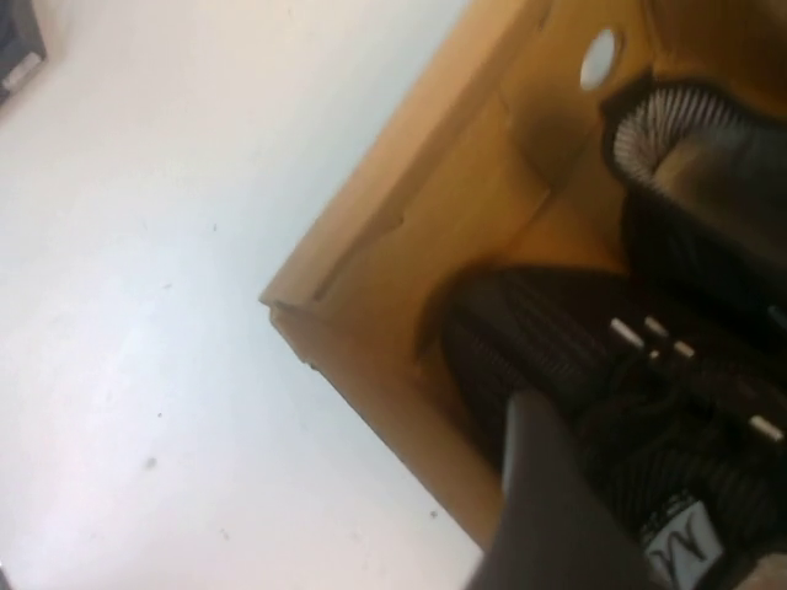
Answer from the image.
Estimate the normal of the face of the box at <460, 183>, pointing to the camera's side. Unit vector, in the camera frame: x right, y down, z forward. x=0.60, y=0.57, z=-0.57
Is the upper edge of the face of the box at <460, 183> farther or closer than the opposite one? closer
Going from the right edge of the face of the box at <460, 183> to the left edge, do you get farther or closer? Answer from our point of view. closer
